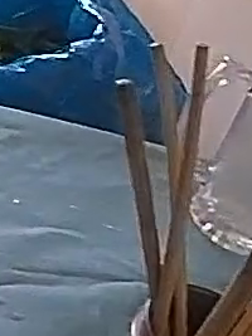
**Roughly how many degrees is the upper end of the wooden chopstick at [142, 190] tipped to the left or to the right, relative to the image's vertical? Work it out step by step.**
Ends: upper [124, 79]; lower [157, 302]
Result: 8 degrees left

